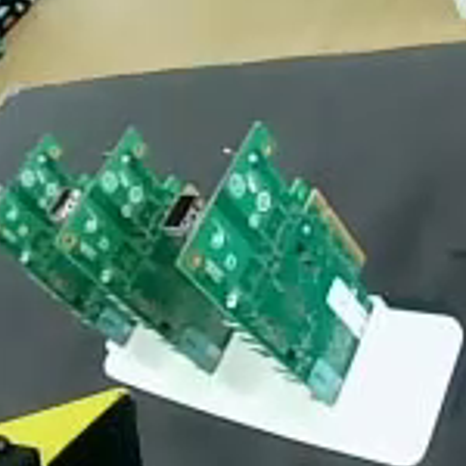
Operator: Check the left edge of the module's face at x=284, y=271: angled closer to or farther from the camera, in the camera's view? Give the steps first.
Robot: Normal (right, down, forward): (0.74, 0.07, -0.67)
Result: Closer
